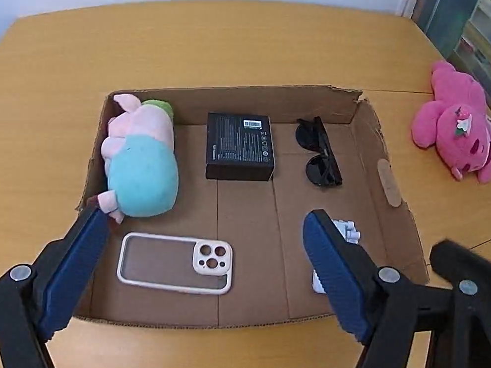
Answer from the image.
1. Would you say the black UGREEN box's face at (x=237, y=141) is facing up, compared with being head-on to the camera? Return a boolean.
true
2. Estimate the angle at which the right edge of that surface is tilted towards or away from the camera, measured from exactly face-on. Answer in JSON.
{"direction": "away", "degrees": 8}
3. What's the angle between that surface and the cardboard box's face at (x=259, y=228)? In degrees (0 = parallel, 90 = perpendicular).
2 degrees
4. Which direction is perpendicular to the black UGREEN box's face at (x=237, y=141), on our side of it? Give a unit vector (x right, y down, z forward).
(0.14, -0.47, -0.87)
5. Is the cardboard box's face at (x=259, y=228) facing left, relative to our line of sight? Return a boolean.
false
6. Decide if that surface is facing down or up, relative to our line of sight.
up
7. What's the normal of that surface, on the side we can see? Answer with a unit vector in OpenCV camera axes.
(0.12, -0.48, -0.87)
